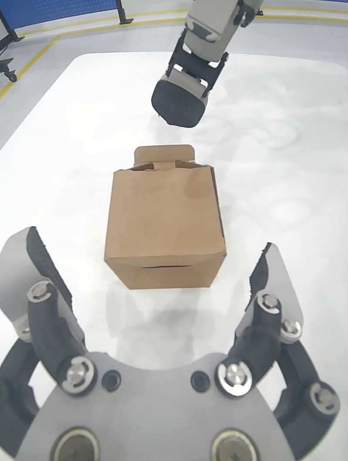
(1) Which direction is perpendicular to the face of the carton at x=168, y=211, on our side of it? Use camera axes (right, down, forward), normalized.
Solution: x=-0.01, y=-0.46, z=-0.89
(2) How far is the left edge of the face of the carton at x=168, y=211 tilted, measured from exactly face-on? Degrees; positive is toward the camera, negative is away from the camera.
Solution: -2
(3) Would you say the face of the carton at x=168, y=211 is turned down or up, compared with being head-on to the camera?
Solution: up
